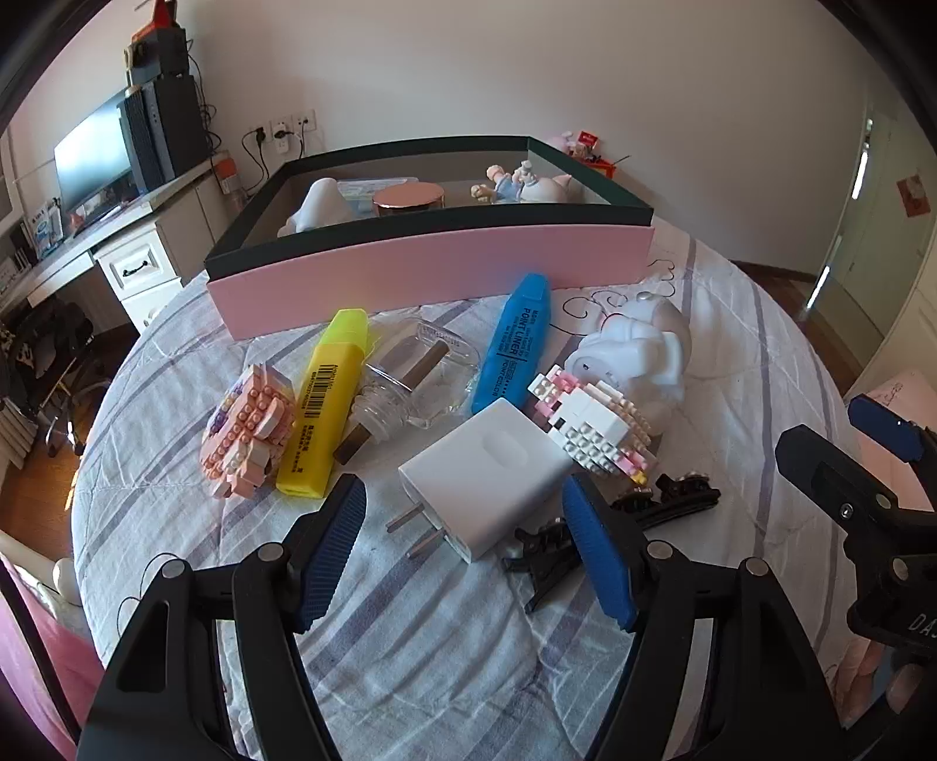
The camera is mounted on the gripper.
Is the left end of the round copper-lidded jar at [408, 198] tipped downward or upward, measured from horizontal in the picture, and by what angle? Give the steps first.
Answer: Ends: left [373, 204]; right [443, 193]
Result: Downward by 9°.
